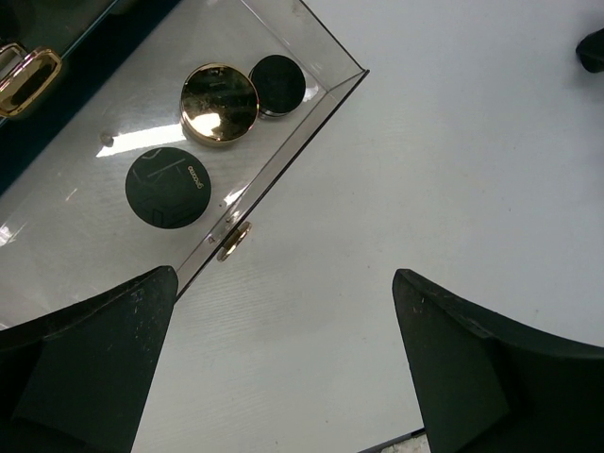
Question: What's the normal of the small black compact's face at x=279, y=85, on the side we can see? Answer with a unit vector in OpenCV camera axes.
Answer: x=0.33, y=0.09, z=-0.94

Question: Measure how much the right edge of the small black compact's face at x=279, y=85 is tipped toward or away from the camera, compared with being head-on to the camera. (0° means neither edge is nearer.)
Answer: 17° away

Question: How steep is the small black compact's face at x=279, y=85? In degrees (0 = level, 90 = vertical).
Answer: 3°

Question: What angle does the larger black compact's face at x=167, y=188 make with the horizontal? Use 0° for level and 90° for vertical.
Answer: 2°

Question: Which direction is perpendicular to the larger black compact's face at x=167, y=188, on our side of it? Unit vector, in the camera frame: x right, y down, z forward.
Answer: x=0.32, y=0.11, z=-0.94

